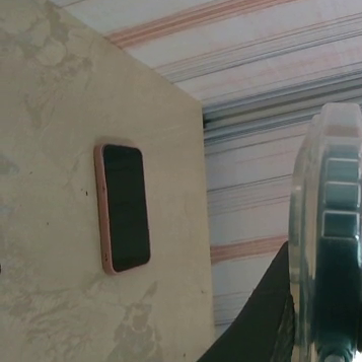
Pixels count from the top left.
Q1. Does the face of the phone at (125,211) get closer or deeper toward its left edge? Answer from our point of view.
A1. closer

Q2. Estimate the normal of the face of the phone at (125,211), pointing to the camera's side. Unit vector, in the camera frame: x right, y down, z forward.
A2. x=0.84, y=-0.15, z=-0.52

